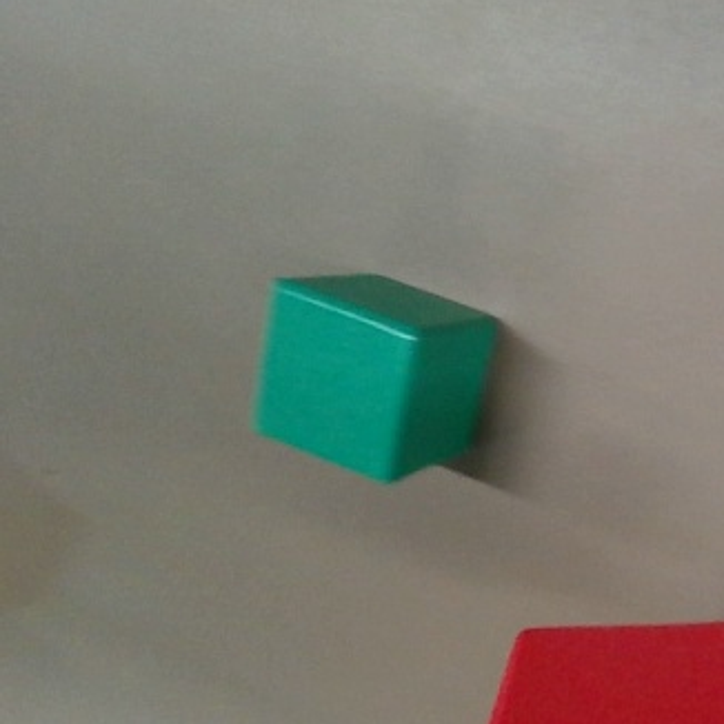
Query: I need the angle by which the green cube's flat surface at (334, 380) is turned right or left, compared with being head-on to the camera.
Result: Left by 34 degrees
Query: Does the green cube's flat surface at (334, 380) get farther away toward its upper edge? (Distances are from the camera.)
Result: No
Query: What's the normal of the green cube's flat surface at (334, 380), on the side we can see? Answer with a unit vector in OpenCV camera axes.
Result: x=-0.53, y=0.14, z=-0.84
